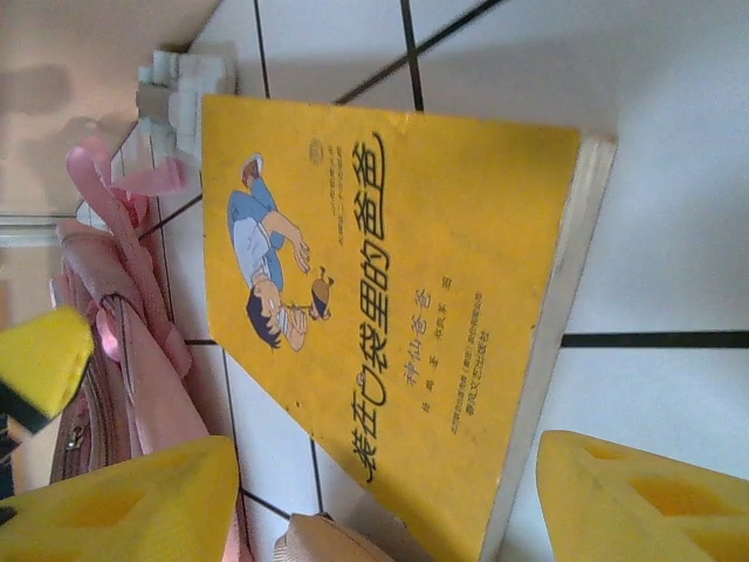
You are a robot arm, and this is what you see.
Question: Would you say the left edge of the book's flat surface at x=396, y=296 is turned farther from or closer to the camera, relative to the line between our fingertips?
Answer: farther

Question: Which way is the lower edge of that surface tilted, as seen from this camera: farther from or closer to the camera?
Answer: farther

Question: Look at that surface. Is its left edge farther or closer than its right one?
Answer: farther

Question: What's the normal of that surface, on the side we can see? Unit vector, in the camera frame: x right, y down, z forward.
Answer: x=-0.75, y=0.12, z=-0.65

